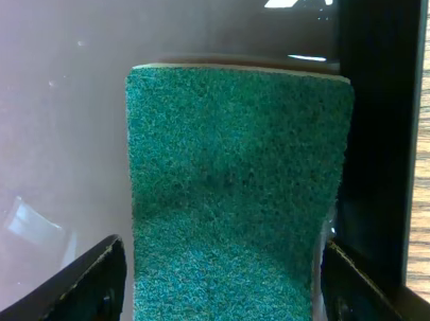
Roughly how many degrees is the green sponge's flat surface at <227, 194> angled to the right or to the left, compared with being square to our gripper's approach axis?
Left by 4 degrees
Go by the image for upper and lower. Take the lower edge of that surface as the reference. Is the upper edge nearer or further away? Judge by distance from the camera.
Nearer
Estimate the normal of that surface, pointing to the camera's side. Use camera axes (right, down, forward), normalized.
(-0.09, 0.30, -0.95)
